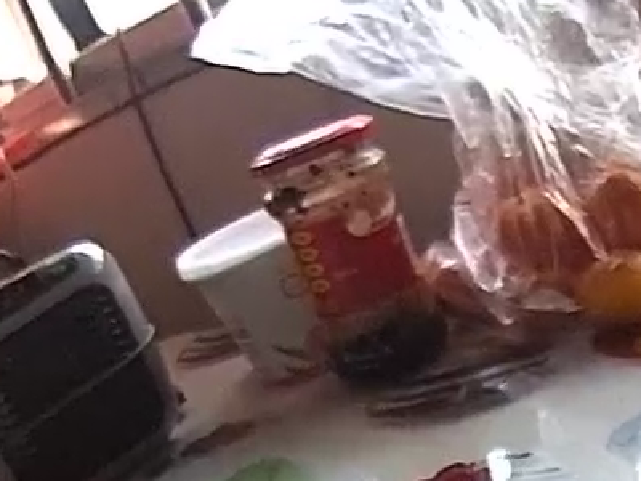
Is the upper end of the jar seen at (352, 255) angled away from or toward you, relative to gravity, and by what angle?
toward by 1°

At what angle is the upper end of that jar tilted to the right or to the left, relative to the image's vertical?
left by 19°

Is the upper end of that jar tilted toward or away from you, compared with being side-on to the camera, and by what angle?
toward by 14°

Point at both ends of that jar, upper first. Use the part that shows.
(308, 131) and (397, 380)

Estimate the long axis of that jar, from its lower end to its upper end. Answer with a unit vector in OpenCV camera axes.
x=-0.35, y=-0.91, z=-0.22

